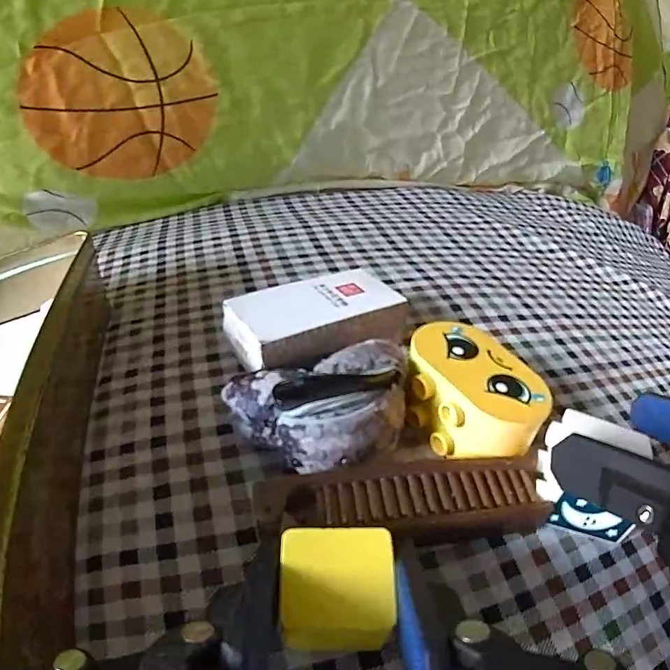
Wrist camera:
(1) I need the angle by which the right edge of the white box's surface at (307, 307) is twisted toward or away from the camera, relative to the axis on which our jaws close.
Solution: 1° away.
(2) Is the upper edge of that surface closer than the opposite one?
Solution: No.
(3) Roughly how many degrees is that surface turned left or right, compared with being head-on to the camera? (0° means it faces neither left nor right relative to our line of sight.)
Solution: 0°.
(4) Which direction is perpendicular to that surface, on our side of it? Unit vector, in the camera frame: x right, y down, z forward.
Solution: (0.04, -0.81, -0.59)
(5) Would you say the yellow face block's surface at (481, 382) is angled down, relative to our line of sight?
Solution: No.
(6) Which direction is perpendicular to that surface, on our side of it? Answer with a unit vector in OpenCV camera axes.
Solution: (0.02, -0.82, -0.58)
